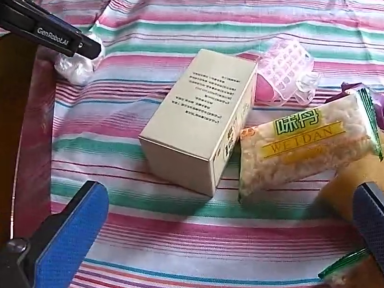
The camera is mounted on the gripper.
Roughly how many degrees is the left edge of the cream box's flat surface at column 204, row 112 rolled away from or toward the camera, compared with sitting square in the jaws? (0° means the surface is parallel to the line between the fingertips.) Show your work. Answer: Normal (right, down, forward): x=-0.12, y=-0.52, z=-0.84
Line between the fingertips: x=0.99, y=0.01, z=-0.12
Result: away by 1 degree
